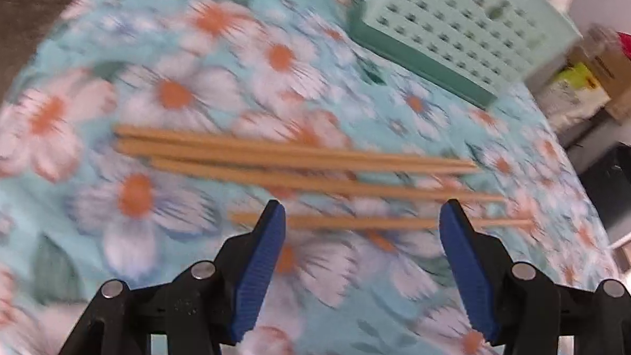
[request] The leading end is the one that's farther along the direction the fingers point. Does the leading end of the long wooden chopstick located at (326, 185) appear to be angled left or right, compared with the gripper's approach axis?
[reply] Right
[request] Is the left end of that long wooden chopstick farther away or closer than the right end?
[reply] Closer
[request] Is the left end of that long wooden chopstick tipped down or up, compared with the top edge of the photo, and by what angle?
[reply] 6 degrees up
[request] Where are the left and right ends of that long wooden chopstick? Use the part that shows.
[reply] (149, 162) and (505, 196)
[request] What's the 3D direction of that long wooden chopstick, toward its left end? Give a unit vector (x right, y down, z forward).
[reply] [-0.90, -0.10, -0.42]
